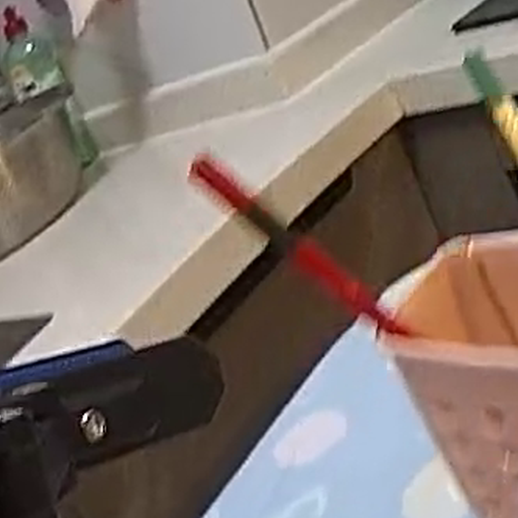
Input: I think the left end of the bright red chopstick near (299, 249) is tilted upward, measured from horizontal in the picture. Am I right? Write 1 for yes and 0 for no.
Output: 1
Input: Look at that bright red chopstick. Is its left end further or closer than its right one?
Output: closer
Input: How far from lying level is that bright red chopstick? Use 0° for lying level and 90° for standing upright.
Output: 66°
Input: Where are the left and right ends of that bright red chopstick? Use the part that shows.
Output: (194, 160) and (406, 336)
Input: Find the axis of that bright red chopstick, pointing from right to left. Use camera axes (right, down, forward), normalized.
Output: x=-0.77, y=-0.60, z=-0.23
